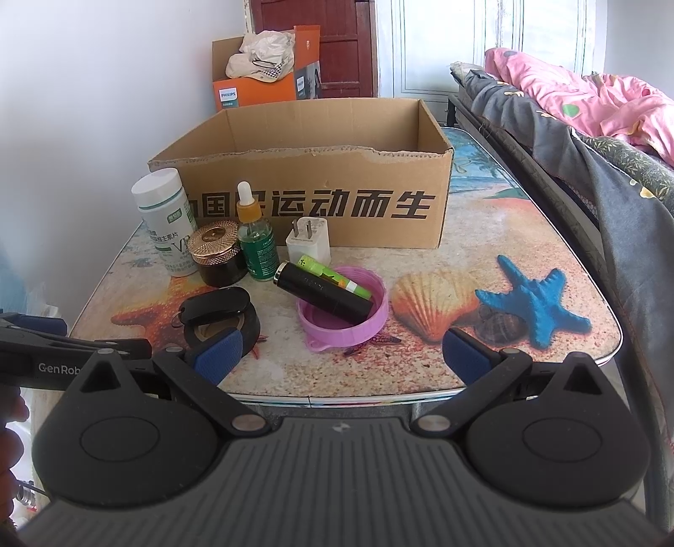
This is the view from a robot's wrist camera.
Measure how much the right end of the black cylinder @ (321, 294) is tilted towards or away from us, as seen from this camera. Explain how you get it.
Ends: right (367, 317); left (276, 270)
Axis, left to right (right, down, forward): x=0.89, y=0.45, z=-0.10
Result: towards by 7°

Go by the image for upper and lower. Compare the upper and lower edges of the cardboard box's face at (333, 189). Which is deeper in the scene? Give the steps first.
Normal (right, down, forward): x=-0.11, y=0.72, z=-0.69
Result: lower

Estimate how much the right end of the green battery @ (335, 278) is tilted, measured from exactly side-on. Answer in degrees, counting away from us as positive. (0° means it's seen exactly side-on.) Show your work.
Ends: right (371, 296); left (299, 259)
Axis, left to right (right, down, forward): x=0.88, y=0.46, z=-0.09
Result: -5

